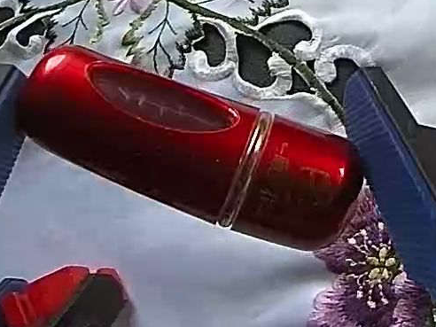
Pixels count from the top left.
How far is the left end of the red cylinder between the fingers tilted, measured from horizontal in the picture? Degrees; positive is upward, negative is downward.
21
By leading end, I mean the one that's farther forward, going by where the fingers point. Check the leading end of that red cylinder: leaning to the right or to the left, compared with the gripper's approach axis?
To the left.
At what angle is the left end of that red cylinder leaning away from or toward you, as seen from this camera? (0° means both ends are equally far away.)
Away from me by 5°.
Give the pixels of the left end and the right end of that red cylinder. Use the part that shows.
(x=28, y=78) and (x=354, y=205)
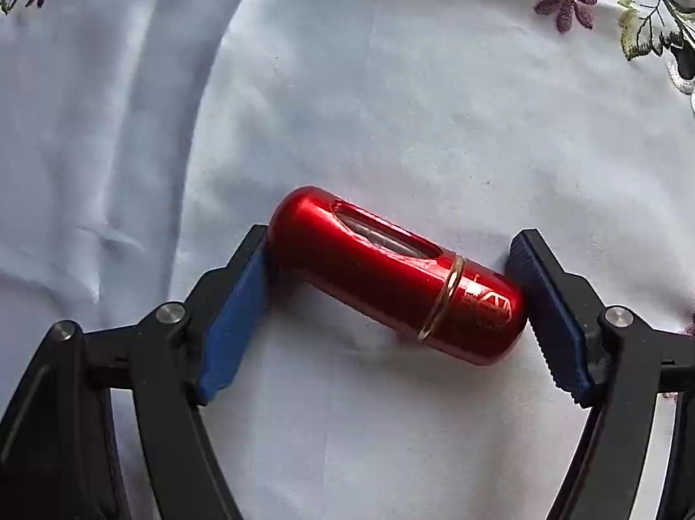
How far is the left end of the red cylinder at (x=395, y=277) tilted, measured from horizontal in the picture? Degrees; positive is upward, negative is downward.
28
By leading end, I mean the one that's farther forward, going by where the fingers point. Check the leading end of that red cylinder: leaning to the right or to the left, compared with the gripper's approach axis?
To the left.
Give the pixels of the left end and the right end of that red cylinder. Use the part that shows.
(x=276, y=209) and (x=519, y=336)
